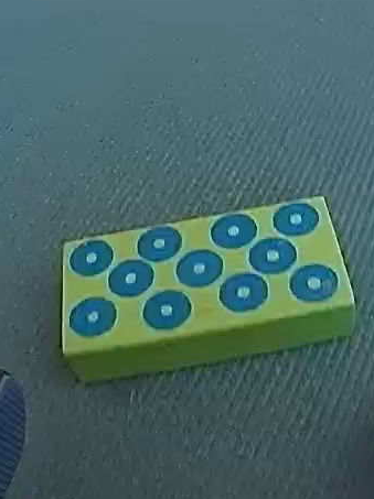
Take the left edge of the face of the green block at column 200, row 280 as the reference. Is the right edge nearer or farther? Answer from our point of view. Nearer
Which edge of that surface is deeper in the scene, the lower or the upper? The upper edge
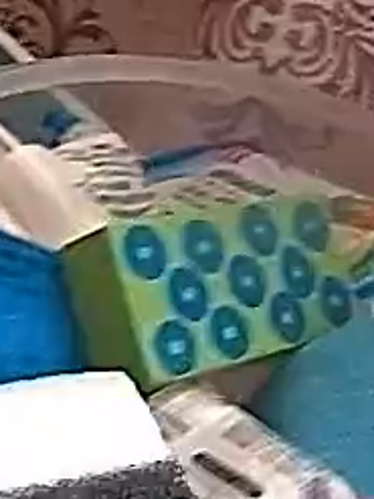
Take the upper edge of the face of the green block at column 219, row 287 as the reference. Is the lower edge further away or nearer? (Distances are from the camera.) Nearer
